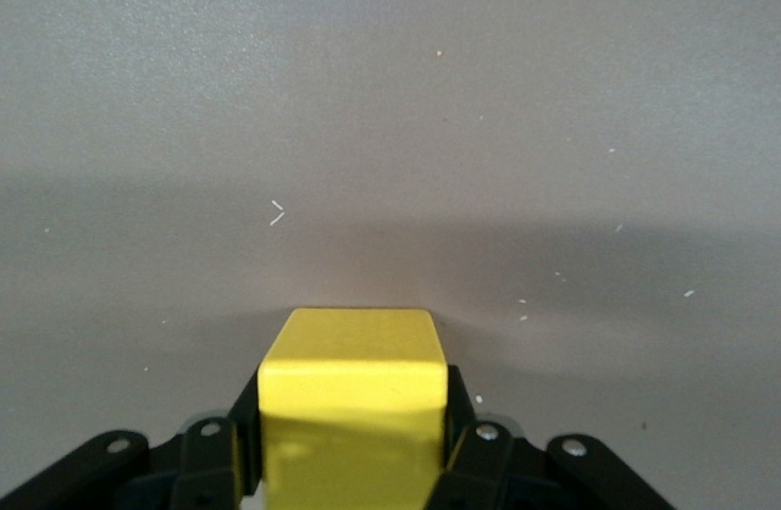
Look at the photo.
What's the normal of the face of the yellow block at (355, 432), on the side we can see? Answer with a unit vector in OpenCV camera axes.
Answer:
x=0.05, y=0.14, z=-0.99
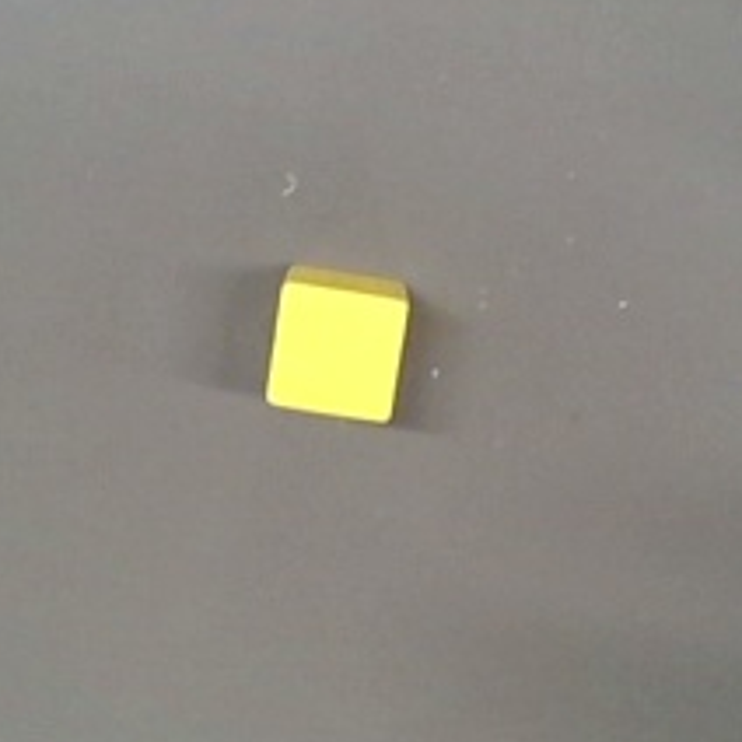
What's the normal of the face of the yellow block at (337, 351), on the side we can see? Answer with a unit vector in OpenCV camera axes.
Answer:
x=-0.05, y=0.22, z=-0.97
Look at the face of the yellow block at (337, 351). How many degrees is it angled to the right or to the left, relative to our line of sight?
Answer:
to the left by 4°
